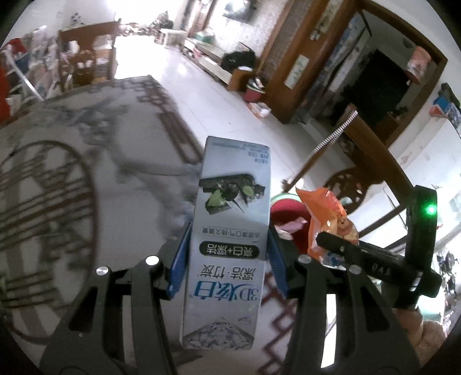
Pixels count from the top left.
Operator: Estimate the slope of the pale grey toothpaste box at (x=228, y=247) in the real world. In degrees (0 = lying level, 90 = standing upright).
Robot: 19 degrees
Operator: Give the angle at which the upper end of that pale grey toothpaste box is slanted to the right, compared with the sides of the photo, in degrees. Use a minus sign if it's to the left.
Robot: 8
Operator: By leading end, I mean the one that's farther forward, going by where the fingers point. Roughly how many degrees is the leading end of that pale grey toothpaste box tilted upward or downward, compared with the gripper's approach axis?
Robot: upward by 55 degrees
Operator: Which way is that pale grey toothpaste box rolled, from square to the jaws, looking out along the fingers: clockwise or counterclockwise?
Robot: clockwise
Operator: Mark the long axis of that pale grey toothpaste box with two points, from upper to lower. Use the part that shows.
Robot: (x=241, y=139) and (x=212, y=353)
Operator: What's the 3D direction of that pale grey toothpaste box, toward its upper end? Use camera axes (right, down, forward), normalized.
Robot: (0.12, -0.94, 0.30)
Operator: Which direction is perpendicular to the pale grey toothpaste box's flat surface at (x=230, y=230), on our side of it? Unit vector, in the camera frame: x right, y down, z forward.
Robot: (0.13, -0.28, -0.95)
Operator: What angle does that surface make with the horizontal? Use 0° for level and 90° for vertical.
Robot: 22 degrees
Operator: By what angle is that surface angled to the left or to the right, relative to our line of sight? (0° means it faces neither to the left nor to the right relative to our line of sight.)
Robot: to the right by 7 degrees
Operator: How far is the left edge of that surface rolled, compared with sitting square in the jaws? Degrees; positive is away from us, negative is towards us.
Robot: -6
